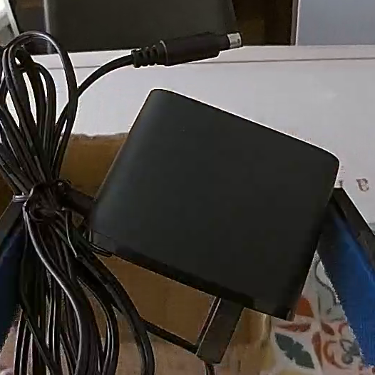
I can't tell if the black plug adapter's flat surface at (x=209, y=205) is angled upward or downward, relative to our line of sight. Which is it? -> up
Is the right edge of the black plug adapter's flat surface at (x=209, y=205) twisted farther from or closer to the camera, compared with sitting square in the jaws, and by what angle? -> farther by 3°
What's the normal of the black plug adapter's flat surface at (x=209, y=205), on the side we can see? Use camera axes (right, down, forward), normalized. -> (0.07, -0.25, -0.96)
